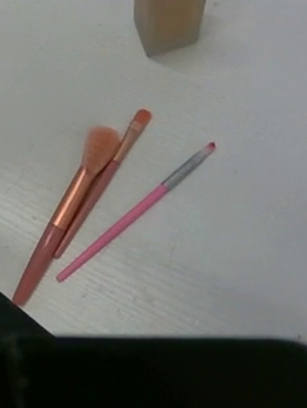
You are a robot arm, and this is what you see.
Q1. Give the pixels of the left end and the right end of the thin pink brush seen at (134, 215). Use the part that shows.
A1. (58, 280) and (215, 144)

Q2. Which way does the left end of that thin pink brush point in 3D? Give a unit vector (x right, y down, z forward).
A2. x=-0.71, y=0.66, z=-0.25

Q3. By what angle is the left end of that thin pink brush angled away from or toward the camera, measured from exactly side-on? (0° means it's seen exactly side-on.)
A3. 13° toward the camera.

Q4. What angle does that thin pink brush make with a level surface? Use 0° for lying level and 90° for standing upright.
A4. 0°.

